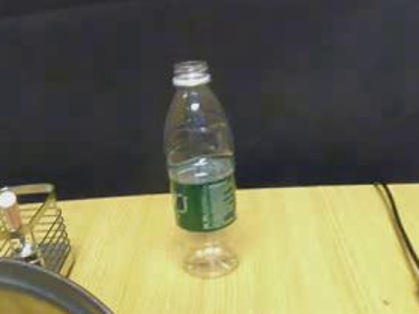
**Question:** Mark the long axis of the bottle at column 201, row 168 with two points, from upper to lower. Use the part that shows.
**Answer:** column 192, row 60 and column 210, row 277

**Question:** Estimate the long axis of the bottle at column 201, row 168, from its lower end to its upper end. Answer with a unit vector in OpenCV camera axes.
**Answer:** x=-0.06, y=-0.97, z=-0.23

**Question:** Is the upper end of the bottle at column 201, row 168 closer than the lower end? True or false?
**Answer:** true

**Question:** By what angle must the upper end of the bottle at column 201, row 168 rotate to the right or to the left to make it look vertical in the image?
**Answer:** turn it 5 deg to the right

